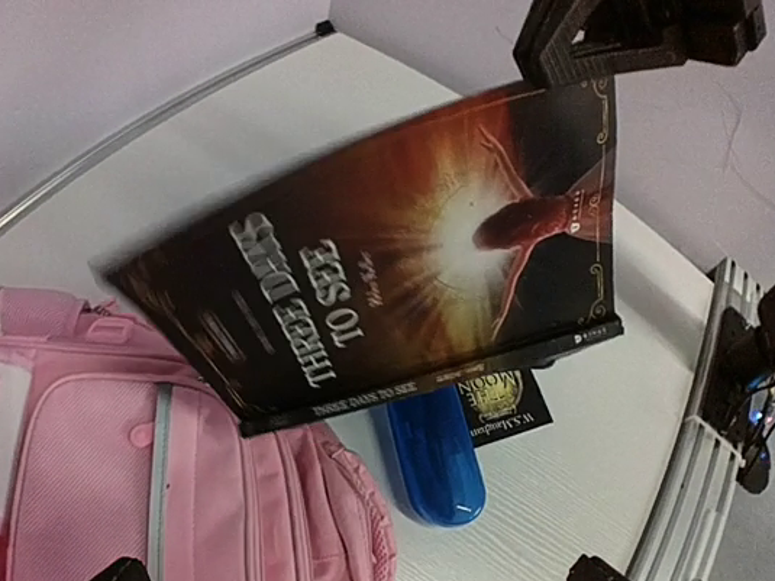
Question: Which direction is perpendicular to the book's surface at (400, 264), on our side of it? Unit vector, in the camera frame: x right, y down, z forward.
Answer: [0.23, 0.62, -0.75]

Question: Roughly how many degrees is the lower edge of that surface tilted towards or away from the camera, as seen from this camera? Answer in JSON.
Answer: {"direction": "away", "degrees": 37}

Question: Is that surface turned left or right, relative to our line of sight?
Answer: right

